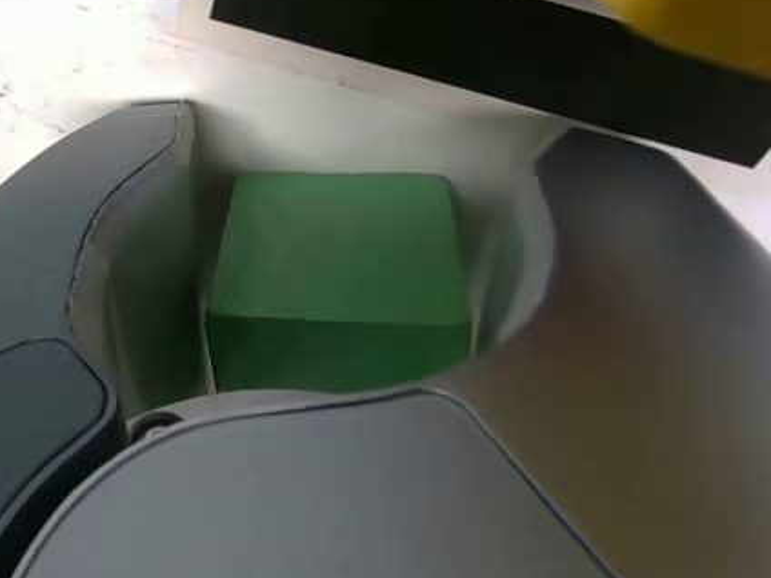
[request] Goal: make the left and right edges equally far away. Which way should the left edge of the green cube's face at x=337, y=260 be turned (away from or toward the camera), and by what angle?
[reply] turn it away from the camera by 3 deg
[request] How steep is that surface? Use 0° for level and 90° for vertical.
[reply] 85 deg
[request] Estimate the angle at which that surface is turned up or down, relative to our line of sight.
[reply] up by 44 deg
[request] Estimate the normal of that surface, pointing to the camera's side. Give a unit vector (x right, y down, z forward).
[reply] x=0.08, y=-0.67, z=-0.74
